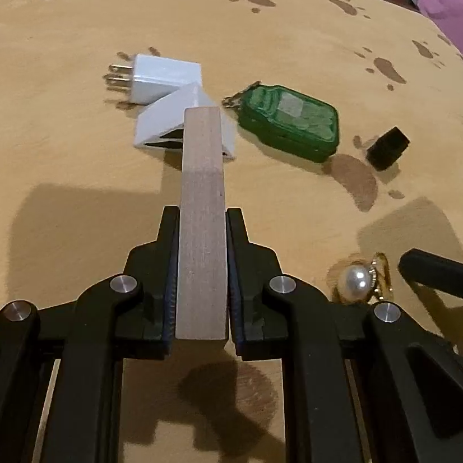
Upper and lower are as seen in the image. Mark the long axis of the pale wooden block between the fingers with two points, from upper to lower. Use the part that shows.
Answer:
column 203, row 105 and column 201, row 341
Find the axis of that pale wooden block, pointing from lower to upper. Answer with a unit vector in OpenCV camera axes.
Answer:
(-0.04, -0.89, 0.46)
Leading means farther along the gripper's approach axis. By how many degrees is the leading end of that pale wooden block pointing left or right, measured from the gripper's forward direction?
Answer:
1 degree right.
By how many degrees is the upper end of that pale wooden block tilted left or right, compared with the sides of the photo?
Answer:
0 degrees.
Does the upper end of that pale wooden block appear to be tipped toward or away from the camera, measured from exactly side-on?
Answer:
Away from the camera.
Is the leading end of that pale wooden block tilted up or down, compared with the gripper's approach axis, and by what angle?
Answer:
30 degrees up.
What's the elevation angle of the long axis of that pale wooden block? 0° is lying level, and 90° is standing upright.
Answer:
1 degree.
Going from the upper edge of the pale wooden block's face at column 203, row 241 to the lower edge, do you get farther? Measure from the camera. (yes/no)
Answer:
No.
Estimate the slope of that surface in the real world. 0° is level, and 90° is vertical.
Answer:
17 degrees.
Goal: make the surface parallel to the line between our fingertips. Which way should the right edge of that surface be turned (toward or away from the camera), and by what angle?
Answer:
Turn it 6 degrees away from the camera.
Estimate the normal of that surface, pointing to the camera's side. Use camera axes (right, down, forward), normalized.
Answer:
(-0.03, -0.46, -0.89)
